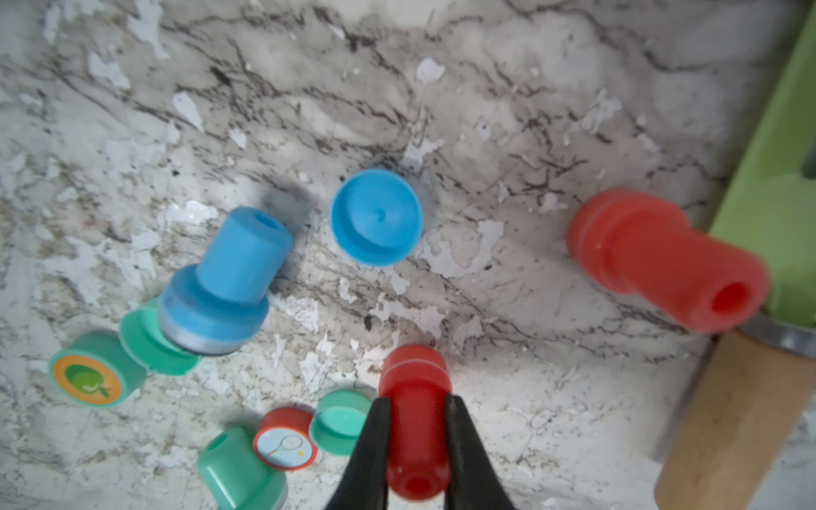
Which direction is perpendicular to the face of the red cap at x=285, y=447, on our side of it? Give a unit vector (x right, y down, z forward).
(0.00, 0.40, -0.92)
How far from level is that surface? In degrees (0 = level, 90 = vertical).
1°.
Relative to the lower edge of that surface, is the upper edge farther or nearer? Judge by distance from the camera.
Nearer.
